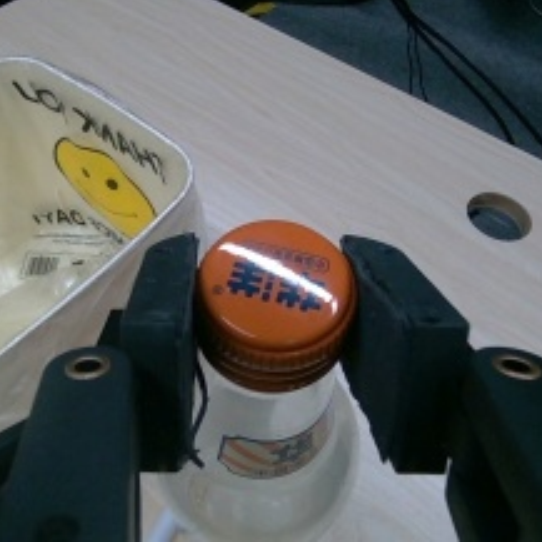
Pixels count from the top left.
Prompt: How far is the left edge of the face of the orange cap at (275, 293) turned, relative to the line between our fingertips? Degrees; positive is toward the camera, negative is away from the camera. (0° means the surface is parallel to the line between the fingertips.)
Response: 0

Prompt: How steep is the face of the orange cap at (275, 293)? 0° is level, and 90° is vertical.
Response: 7°.

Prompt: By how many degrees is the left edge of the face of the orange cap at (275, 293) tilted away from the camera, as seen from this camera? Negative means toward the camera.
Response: -6

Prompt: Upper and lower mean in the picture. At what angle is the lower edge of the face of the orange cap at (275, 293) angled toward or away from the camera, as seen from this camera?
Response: Toward by 38°.

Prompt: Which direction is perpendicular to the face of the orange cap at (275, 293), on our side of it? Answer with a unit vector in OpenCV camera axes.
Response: (0.07, -0.65, -0.76)

